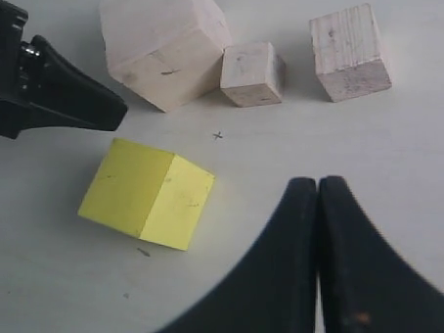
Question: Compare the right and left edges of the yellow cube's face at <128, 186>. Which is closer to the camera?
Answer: The right edge

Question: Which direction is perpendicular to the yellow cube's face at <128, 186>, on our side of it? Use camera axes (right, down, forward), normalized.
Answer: x=-0.47, y=-0.27, z=-0.84

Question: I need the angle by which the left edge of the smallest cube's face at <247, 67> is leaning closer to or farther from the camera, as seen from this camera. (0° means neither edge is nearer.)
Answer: Farther from the camera by 29 degrees

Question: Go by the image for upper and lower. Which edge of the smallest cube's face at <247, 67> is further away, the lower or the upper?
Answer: The upper edge

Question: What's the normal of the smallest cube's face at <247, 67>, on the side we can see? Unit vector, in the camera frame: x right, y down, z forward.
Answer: x=-0.47, y=-0.30, z=-0.83

